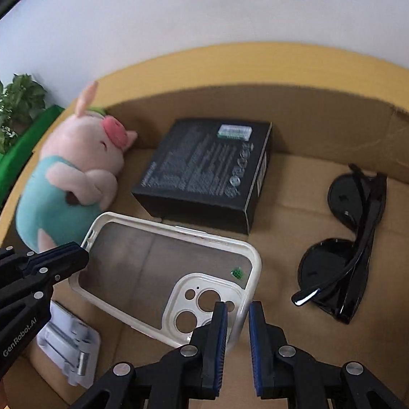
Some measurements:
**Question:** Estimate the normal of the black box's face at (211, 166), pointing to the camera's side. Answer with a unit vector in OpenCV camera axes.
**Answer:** (-0.25, -0.50, -0.83)

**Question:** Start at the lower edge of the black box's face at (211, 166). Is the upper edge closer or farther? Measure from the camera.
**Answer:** Farther

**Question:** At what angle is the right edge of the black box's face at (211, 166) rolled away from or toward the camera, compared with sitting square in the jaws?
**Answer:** Toward by 7°

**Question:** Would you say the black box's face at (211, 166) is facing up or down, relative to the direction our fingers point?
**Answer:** Up

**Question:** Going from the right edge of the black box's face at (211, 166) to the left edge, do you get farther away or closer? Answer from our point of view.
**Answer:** Farther away

